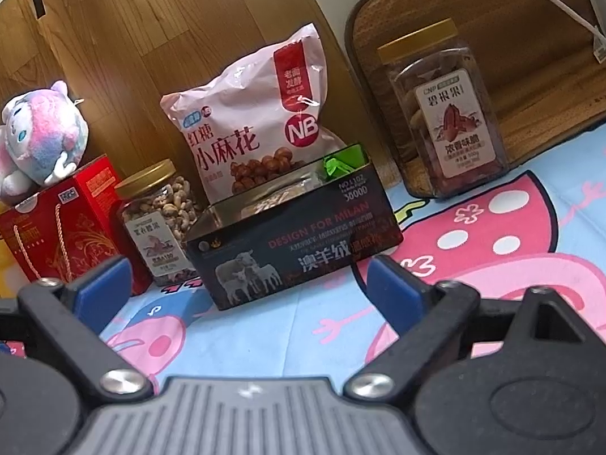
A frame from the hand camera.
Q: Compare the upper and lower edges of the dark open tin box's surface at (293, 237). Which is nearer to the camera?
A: the upper edge
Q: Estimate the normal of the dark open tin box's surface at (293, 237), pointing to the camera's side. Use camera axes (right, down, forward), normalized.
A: [-0.01, 0.36, -0.93]
